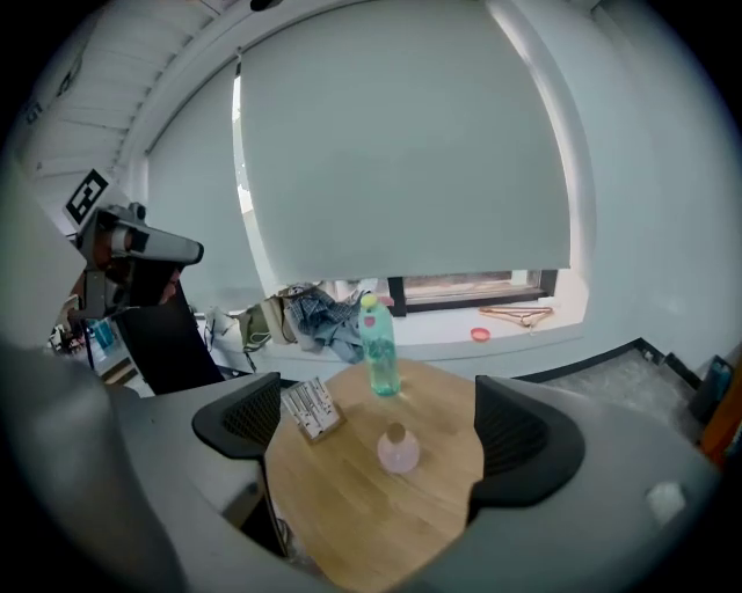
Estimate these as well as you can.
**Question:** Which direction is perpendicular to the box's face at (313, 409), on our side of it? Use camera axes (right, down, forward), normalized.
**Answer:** [0.60, -0.12, -0.79]

